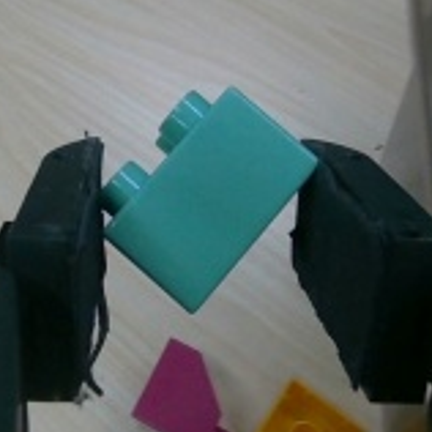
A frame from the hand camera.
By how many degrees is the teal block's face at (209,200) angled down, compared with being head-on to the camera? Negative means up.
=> -3
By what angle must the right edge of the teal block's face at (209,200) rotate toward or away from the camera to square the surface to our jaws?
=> turn it 4° away from the camera
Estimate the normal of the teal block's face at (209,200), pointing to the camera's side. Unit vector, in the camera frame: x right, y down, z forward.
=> x=0.05, y=-0.02, z=-1.00
